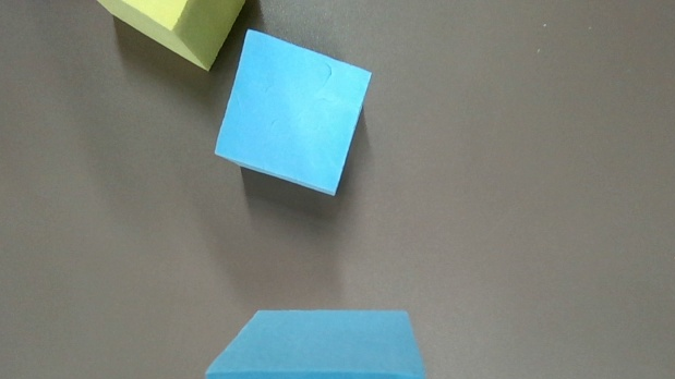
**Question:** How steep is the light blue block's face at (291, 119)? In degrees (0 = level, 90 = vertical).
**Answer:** 0 degrees.

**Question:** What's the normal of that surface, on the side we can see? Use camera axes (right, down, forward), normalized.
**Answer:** [0.02, -0.04, -1.00]

